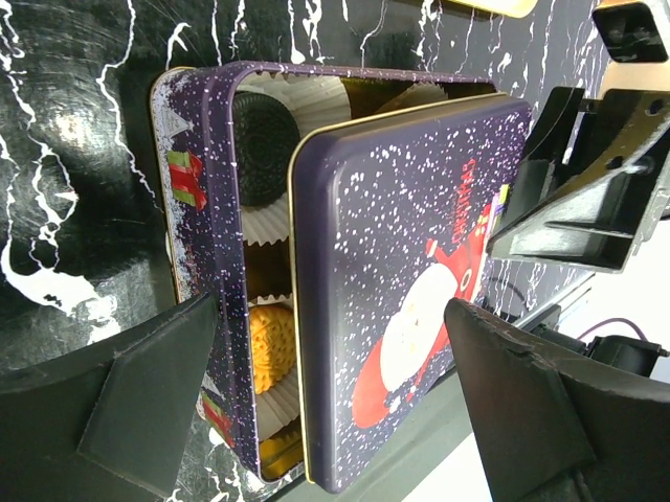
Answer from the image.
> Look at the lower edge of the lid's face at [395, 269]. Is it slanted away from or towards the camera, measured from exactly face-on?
away
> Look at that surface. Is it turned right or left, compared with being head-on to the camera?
right
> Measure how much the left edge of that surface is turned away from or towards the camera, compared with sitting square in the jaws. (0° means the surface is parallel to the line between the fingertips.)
towards by 48°
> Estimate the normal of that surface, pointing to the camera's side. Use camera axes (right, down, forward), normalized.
[0.74, 0.30, -0.60]
